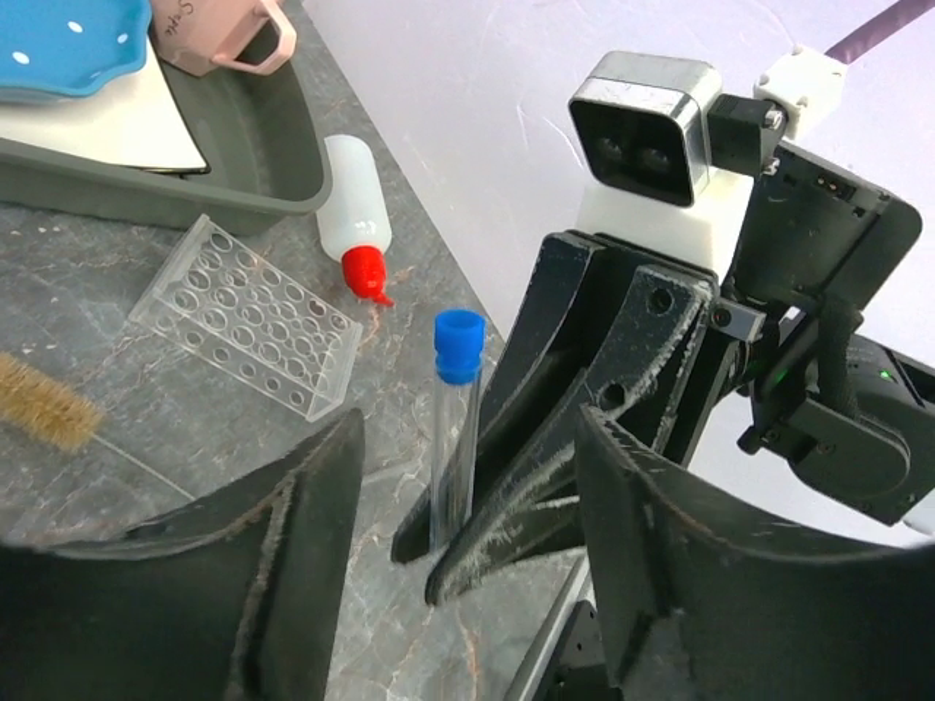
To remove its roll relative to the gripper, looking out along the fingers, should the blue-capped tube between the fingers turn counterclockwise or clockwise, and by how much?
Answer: turn it counterclockwise by 4 deg
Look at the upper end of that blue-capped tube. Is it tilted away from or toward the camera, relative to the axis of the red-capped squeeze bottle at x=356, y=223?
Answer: toward the camera
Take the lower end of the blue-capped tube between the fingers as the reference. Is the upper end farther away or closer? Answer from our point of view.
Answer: closer
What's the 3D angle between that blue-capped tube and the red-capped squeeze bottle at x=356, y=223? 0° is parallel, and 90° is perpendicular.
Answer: 49 deg
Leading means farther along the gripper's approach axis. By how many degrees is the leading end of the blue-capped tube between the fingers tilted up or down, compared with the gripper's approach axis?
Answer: up by 72 deg
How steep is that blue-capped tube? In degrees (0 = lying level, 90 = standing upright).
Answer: 44 deg
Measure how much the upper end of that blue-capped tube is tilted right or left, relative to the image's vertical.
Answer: right by 3 deg
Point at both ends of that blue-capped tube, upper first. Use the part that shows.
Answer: x=461, y=309 and x=447, y=550
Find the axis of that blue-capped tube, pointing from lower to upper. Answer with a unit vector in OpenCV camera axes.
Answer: x=0.06, y=-0.84, z=-0.53
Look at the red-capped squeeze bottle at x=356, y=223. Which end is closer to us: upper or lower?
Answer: the lower end
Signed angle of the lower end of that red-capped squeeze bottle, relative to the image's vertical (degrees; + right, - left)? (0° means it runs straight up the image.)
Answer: 5
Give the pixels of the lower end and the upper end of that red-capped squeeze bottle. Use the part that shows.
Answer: x=363, y=307 and x=348, y=135
